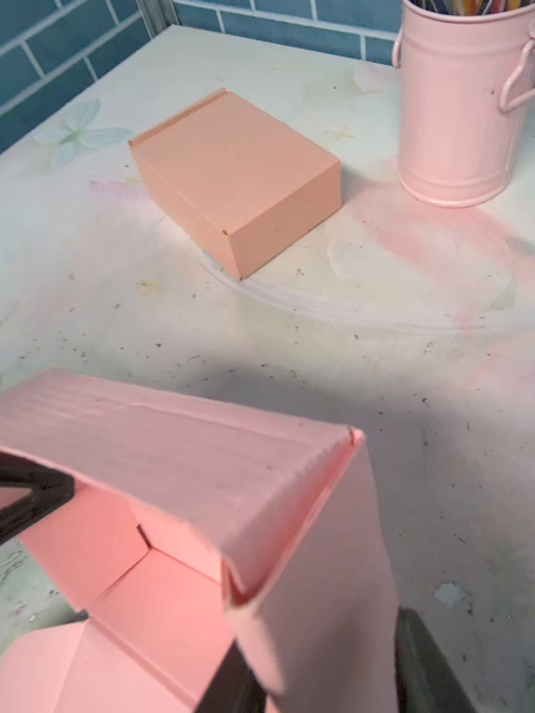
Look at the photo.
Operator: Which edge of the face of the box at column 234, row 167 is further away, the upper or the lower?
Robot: upper
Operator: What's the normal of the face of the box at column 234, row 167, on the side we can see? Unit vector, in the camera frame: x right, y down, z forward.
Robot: x=-0.23, y=-0.56, z=-0.80
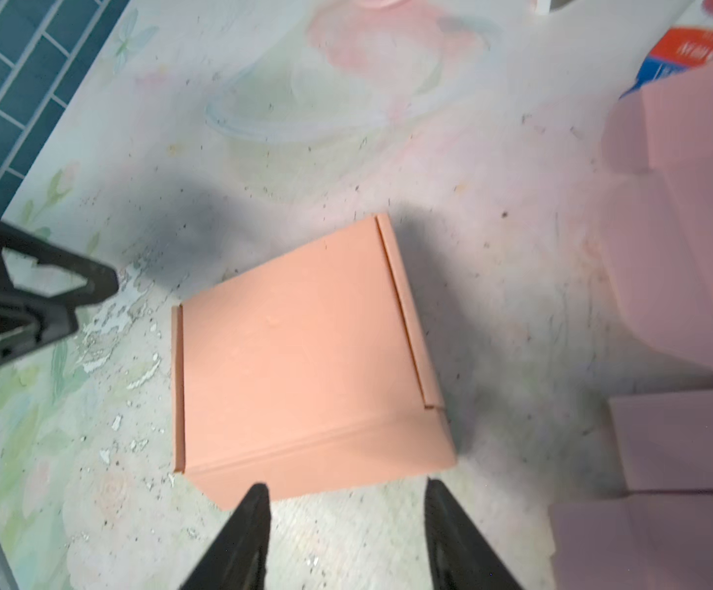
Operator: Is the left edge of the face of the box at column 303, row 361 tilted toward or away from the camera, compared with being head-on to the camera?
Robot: away
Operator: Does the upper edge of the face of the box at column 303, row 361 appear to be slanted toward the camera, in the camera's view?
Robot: no
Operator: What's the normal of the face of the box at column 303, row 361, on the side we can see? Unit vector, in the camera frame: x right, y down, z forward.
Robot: x=-0.34, y=-0.33, z=-0.88
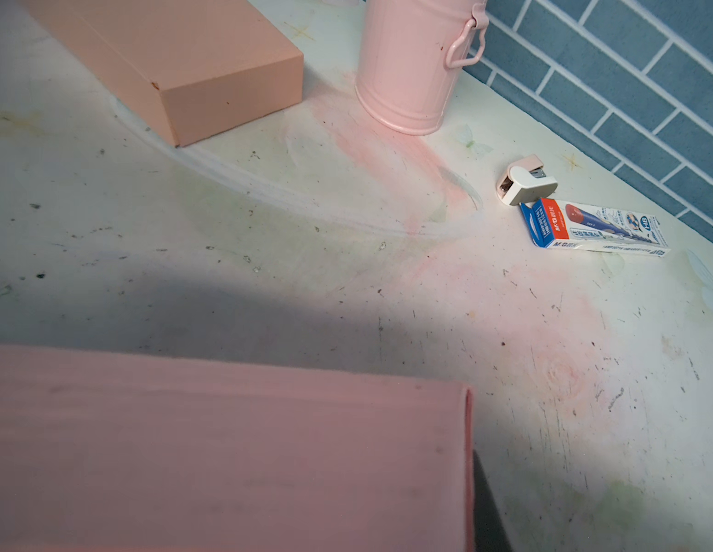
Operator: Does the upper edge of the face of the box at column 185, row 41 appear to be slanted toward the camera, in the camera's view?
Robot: no
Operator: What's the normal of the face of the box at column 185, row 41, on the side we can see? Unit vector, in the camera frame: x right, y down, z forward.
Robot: x=0.13, y=-0.46, z=-0.88
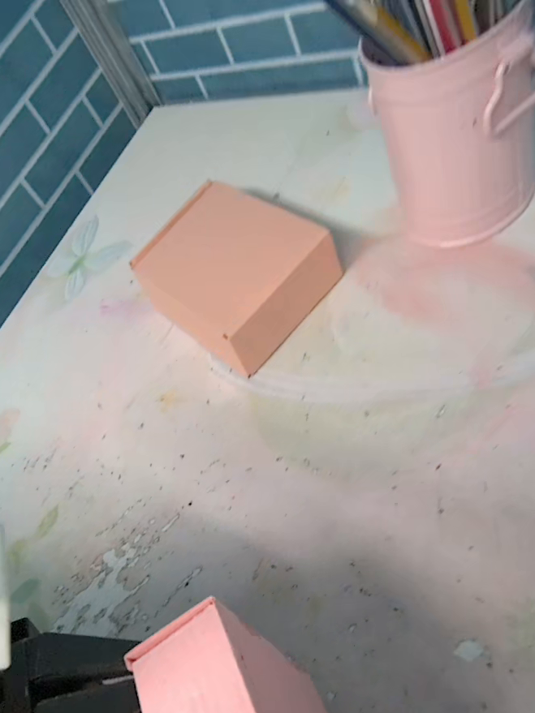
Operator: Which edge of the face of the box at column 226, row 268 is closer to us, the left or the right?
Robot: right
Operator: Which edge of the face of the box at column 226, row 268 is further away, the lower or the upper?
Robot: upper
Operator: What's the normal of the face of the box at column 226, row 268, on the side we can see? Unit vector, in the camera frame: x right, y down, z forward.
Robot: x=-0.40, y=-0.61, z=-0.68
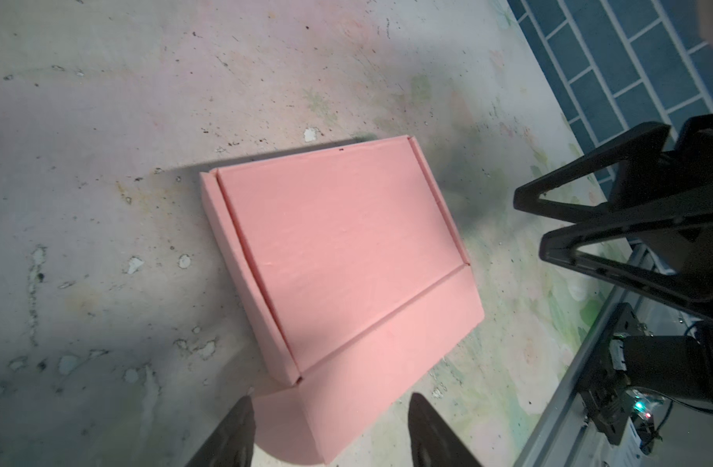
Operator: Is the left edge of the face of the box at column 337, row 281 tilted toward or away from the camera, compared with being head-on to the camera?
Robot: toward
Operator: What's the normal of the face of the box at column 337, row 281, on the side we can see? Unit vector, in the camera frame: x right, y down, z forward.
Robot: x=0.53, y=-0.31, z=-0.79
